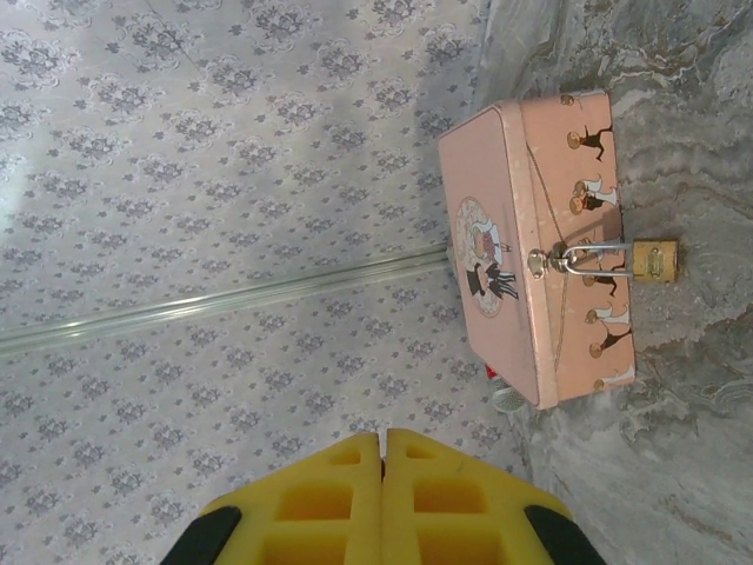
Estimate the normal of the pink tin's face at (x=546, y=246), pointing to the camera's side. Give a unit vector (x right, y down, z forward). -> [0.17, 0.13, -0.98]
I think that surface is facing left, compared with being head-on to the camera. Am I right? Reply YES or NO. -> NO
